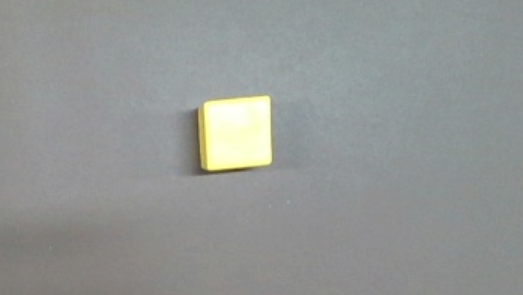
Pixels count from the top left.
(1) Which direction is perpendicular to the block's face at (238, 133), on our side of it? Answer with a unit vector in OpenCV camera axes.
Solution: x=0.19, y=0.08, z=-0.98
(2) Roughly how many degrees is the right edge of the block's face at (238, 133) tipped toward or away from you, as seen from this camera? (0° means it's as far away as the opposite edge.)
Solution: 9° away.
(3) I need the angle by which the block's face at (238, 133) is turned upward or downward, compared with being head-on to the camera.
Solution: 3° down.
